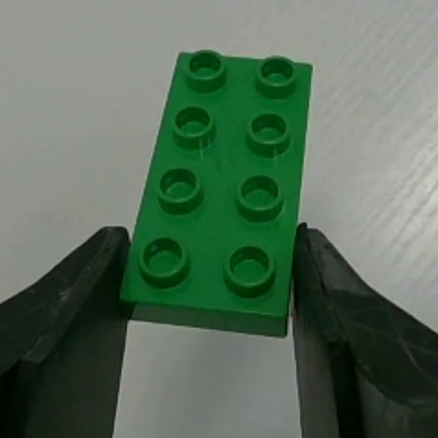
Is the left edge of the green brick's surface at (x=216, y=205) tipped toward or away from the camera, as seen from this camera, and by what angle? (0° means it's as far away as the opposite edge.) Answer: Away from the camera by 1 degree.
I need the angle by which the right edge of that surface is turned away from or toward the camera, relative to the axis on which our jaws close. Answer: Away from the camera by 1 degree.
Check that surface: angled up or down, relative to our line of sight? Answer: Up.
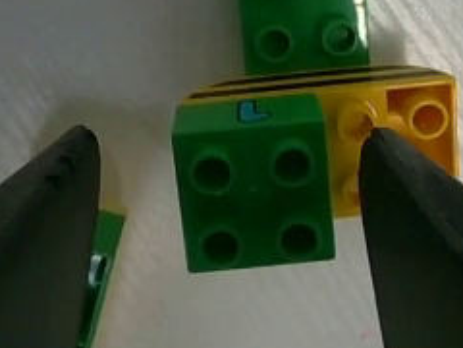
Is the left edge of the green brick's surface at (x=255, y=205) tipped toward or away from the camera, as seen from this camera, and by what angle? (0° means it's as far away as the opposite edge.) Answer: Toward the camera by 2 degrees.
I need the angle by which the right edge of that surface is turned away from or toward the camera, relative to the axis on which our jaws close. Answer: Away from the camera by 1 degree.
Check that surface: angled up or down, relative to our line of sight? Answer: Down.
